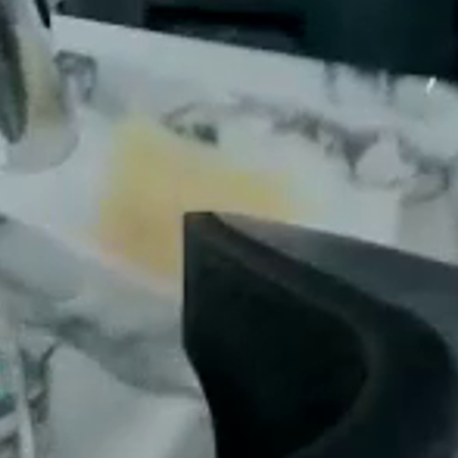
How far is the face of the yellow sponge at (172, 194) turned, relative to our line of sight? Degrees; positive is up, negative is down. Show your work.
Normal (right, down, forward): x=0.05, y=-0.56, z=-0.83
Result: 38
